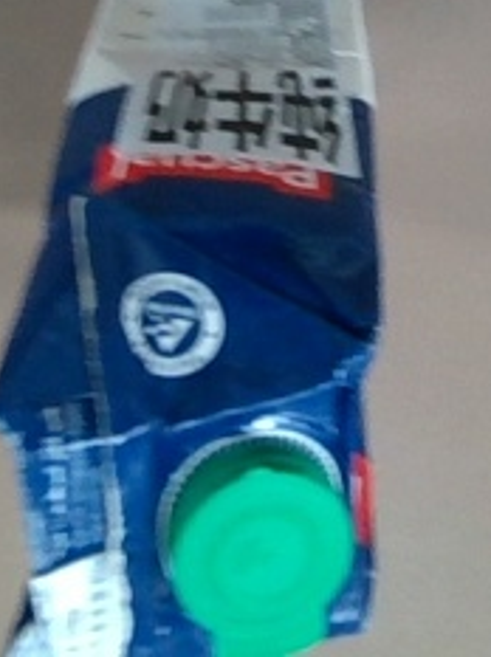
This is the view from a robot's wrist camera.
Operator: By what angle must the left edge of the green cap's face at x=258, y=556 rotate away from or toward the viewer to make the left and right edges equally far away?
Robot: Turn it away from the viewer by 9 deg
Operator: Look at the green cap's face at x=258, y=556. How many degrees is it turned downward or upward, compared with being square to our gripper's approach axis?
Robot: Down by 1 deg
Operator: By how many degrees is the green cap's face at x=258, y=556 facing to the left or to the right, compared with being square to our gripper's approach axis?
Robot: Right by 8 deg
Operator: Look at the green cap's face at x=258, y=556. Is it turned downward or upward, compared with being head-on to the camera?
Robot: Down
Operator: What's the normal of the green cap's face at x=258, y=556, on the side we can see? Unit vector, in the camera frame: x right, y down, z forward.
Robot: (0.11, 0.42, -0.90)
